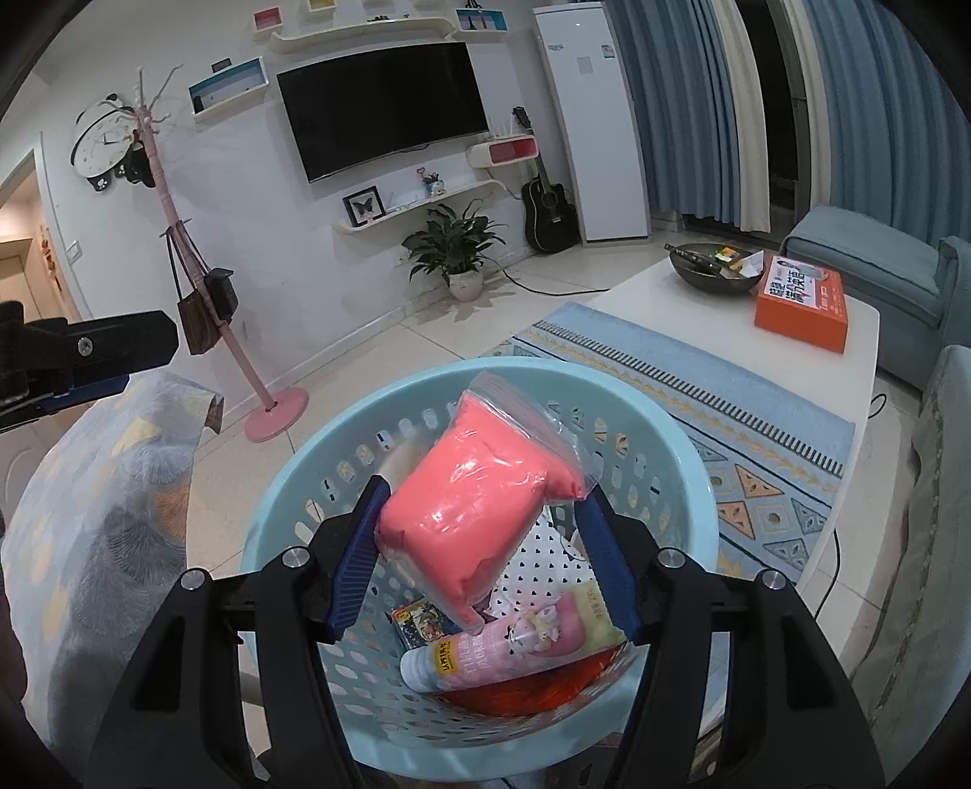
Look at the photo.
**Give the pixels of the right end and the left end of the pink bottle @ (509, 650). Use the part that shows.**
(612, 611) and (402, 676)

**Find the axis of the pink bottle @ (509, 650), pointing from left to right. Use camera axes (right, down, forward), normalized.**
x=0.83, y=-0.52, z=-0.20

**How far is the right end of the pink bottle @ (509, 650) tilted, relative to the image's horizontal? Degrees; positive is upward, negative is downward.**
17

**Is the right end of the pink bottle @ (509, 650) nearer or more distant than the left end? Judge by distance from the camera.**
nearer

